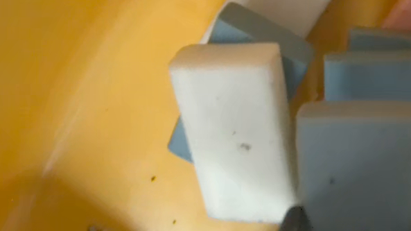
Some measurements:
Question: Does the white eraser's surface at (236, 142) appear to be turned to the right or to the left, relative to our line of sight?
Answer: left

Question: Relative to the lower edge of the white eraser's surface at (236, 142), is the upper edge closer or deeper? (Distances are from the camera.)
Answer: closer

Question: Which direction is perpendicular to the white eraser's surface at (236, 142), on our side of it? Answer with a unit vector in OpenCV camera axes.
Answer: (-0.40, 0.57, -0.72)

